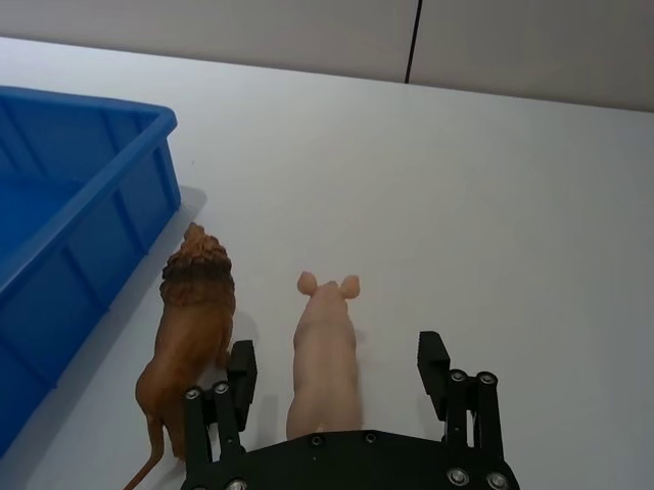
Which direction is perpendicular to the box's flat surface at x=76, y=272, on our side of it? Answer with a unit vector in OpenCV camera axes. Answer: [0.98, 0.20, -0.04]
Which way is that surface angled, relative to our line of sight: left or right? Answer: Right
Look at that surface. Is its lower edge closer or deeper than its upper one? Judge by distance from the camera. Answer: Deeper
